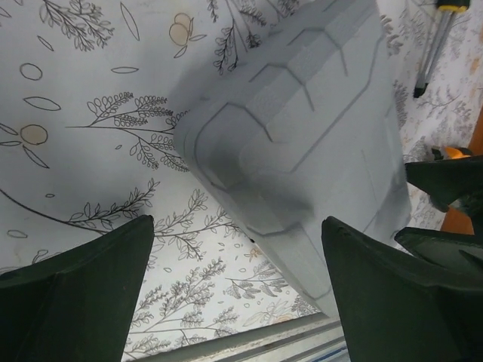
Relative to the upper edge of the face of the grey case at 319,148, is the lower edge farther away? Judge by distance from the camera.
yes
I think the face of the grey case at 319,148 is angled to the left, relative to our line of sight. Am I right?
no
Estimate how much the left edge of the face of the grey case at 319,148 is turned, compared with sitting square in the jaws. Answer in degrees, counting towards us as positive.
36
